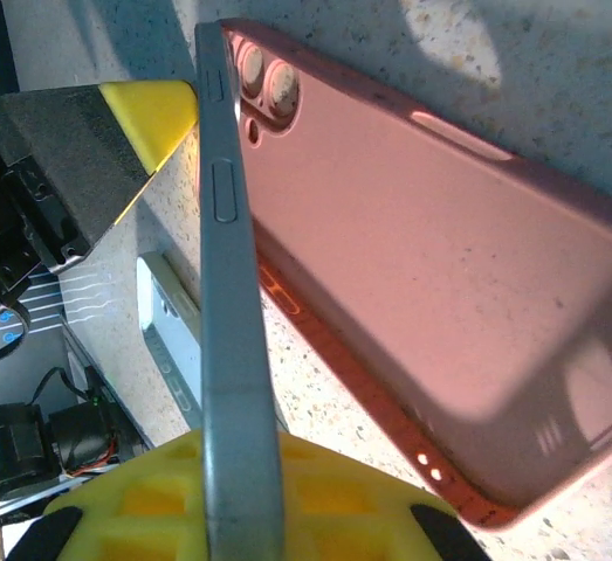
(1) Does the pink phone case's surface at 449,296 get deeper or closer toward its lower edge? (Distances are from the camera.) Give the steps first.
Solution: Normal (right, down, forward): (-0.79, 0.26, -0.56)
Result: deeper
